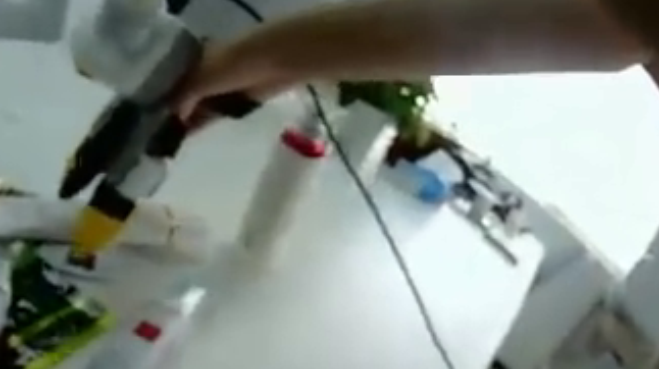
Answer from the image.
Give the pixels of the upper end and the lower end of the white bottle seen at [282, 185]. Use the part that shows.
[315, 114] and [248, 257]

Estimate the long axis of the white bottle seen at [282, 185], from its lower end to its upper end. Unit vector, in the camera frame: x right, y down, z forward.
(0.45, -0.86, -0.23)

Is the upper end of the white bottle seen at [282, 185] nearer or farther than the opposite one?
Nearer.

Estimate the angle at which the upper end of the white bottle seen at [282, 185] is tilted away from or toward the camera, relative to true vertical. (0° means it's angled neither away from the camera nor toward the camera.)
3 deg away.

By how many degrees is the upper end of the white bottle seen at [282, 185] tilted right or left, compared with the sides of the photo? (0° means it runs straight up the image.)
25 deg right.

